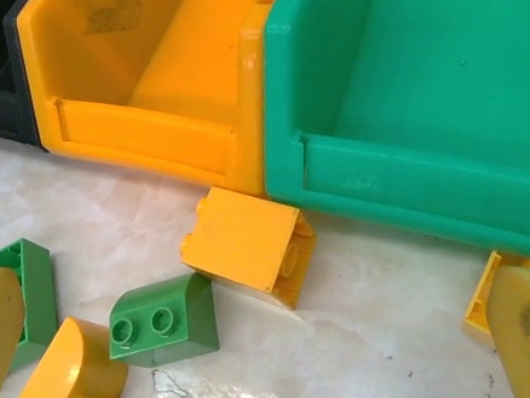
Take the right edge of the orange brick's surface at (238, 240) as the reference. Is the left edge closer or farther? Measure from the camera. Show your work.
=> Normal (right, down, forward): (-0.29, -0.37, -0.88)
Result: Farther.
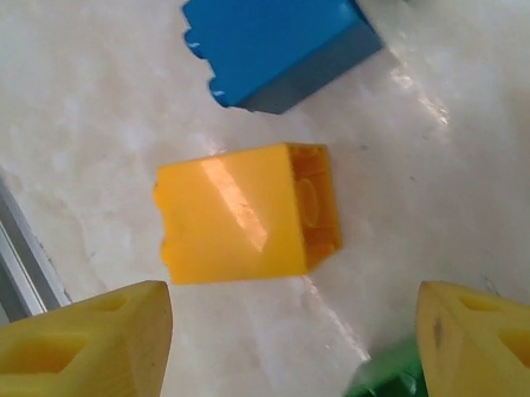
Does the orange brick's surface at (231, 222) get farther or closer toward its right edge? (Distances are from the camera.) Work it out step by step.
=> Normal (right, down, forward): (-0.43, 0.10, -0.90)
Result: Closer.
